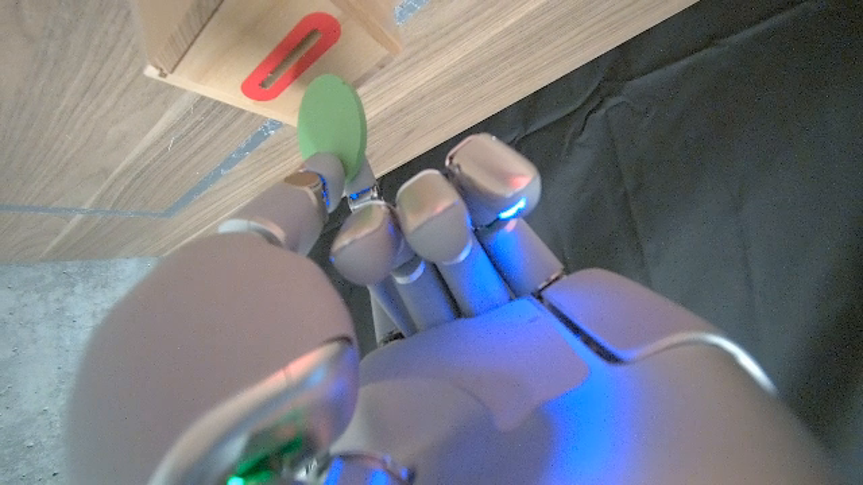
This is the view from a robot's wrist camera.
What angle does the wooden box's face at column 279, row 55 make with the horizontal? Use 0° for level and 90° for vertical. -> 2 degrees.
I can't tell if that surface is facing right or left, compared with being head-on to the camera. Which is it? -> Right.
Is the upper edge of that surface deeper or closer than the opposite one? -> Closer.
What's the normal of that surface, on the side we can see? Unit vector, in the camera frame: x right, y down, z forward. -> x=0.31, y=0.94, z=-0.13
